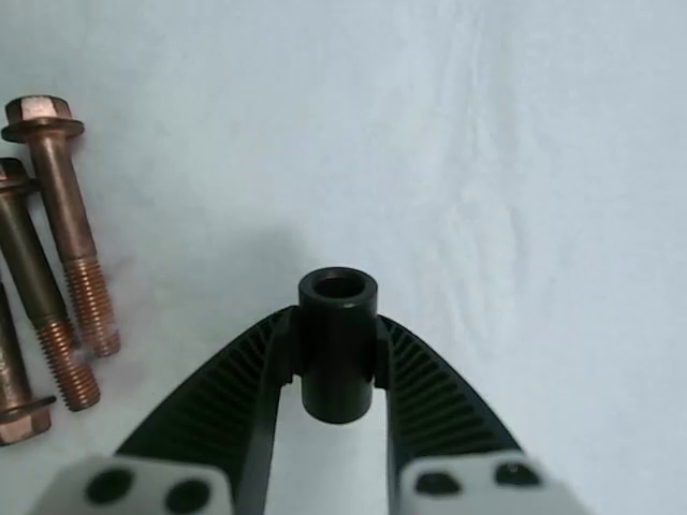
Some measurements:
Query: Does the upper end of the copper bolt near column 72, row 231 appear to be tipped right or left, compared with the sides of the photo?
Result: Left
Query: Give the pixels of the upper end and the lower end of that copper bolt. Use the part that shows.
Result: column 35, row 95 and column 107, row 355
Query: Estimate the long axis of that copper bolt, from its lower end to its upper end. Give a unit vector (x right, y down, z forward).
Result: [-0.21, -0.97, -0.12]
